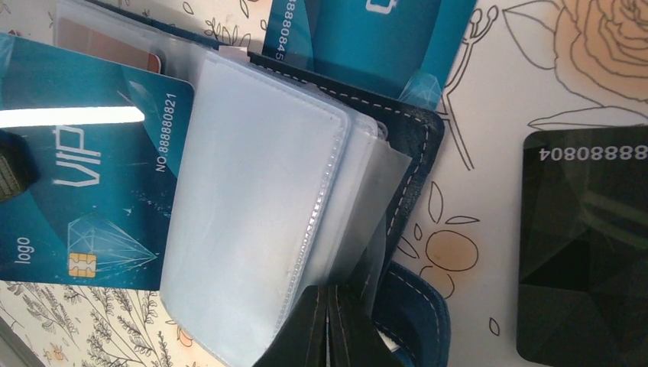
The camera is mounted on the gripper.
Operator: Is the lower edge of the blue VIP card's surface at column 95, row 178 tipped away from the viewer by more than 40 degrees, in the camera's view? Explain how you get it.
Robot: Normal (right, down, forward): (0.24, 0.34, -0.91)
Result: Nope.
